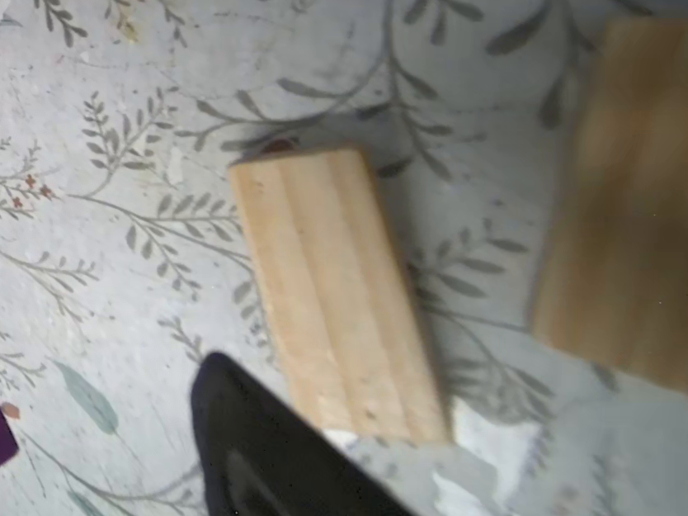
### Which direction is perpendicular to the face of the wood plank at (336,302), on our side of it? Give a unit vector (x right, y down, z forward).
[-0.13, 0.28, -0.95]

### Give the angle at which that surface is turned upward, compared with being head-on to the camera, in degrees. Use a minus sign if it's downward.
-20

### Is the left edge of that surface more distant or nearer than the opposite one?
More distant

